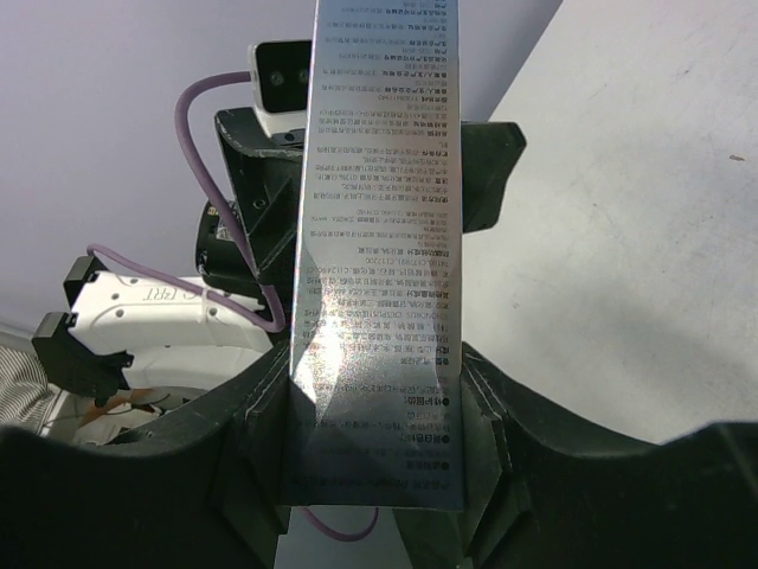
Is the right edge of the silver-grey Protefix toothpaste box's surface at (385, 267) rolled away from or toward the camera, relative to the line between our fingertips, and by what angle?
1° away
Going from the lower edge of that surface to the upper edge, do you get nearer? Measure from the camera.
Nope
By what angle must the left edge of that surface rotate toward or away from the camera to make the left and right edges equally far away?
Turn it 3° away from the camera
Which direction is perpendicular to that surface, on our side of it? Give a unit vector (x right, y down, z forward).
[0.03, -0.26, -0.97]
